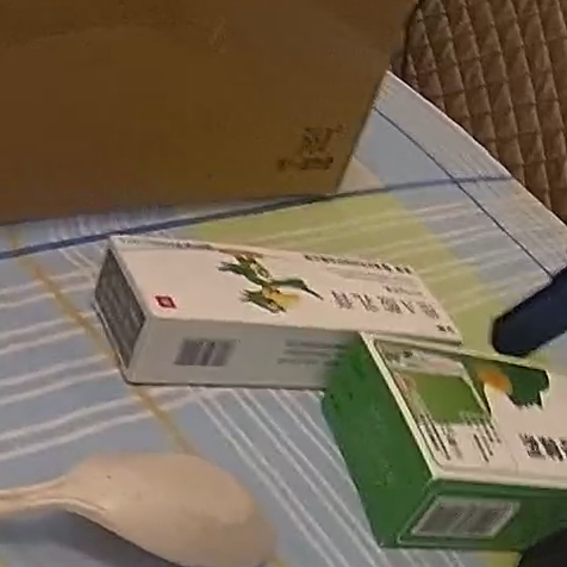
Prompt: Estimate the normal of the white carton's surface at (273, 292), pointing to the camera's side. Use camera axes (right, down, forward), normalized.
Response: x=0.39, y=-0.77, z=-0.50

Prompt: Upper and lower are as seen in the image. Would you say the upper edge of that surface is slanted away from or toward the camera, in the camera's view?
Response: away

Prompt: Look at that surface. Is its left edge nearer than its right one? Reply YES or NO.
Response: YES

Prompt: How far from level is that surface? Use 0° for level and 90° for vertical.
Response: 2°

